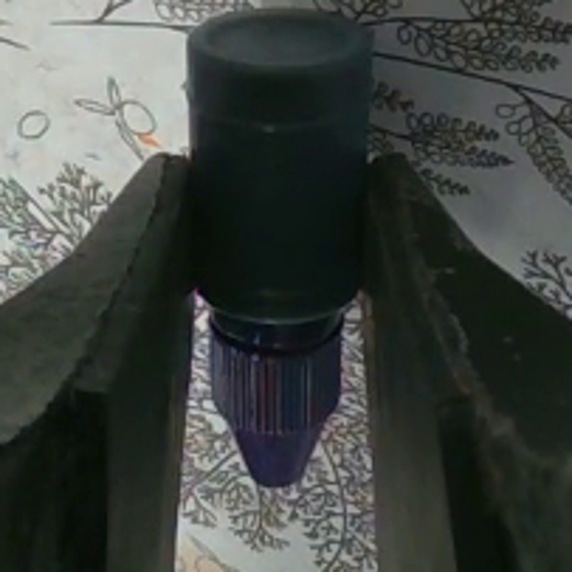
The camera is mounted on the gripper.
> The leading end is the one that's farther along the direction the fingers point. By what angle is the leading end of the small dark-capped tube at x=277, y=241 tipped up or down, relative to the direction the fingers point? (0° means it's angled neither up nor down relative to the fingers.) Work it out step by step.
Ends: upper x=283, y=10; lower x=270, y=486
Axis, lower to upper (right, down, forward): x=0.03, y=-0.82, z=-0.57
Fingers: x=0.00, y=-0.88, z=0.47
Result: 63 degrees up
